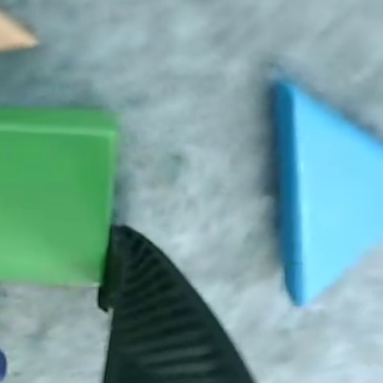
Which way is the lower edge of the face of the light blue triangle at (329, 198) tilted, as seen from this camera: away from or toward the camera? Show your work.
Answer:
Normal (right, down, forward): [0.25, 0.51, -0.83]
Result: away from the camera
